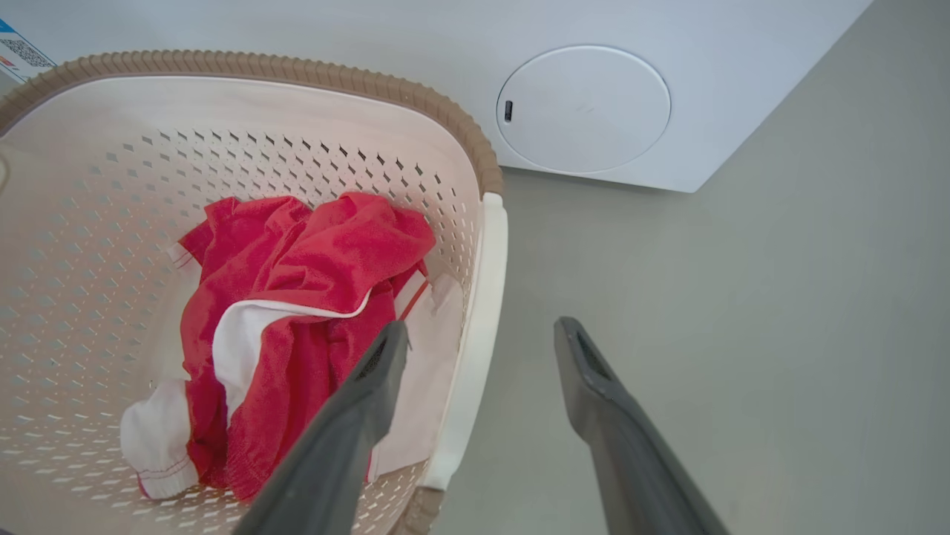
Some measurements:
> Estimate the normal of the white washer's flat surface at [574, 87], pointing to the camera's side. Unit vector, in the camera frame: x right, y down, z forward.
(-0.18, 0.94, -0.29)
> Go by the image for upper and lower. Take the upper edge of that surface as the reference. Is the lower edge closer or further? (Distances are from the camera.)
further
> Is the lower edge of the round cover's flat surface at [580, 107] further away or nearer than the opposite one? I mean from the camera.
further away
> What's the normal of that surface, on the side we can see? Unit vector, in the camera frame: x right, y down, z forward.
(-0.17, 0.94, -0.29)
